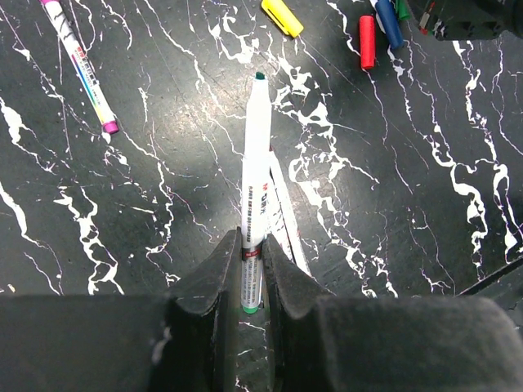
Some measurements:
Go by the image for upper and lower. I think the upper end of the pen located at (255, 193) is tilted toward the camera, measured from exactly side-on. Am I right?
yep
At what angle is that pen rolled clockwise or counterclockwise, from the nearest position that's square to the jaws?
clockwise by 2°
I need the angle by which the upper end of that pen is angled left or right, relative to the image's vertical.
right by 3°
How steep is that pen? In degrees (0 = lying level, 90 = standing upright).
29°
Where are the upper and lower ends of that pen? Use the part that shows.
(261, 72) and (249, 313)
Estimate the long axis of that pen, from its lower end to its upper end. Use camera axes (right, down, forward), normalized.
(0.05, -0.81, -0.59)
